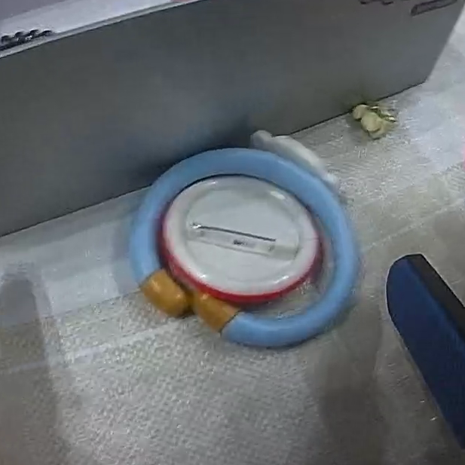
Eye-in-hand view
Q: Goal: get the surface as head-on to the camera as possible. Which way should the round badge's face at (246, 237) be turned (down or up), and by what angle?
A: turn it 27° down
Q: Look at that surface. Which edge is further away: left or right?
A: right
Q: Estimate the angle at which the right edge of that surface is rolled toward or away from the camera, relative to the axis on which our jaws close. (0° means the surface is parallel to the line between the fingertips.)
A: 3° away
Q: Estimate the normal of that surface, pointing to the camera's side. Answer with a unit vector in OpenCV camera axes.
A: x=0.15, y=-0.46, z=-0.88
